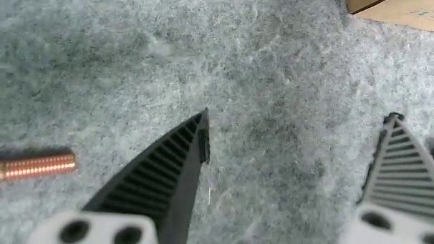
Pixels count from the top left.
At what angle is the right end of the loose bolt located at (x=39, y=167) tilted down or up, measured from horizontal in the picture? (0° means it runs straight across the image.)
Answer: 9 degrees up
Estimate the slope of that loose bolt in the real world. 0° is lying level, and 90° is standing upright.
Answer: 6 degrees
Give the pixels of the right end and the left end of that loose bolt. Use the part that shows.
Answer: (x=75, y=161) and (x=0, y=173)
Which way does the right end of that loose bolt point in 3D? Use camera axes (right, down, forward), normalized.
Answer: x=0.88, y=-0.12, z=0.46
